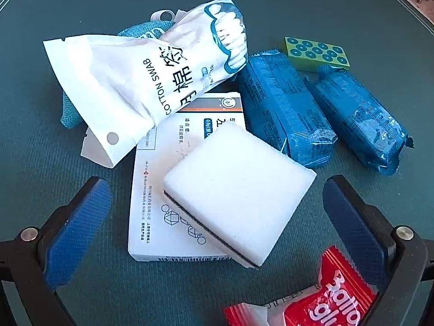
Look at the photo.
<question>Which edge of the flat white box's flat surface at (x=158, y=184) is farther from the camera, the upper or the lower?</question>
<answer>upper</answer>
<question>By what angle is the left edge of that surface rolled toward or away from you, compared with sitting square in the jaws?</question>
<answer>5 degrees toward</answer>
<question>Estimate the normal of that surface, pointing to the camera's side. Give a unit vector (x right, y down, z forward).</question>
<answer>x=0.09, y=-0.45, z=-0.89</answer>
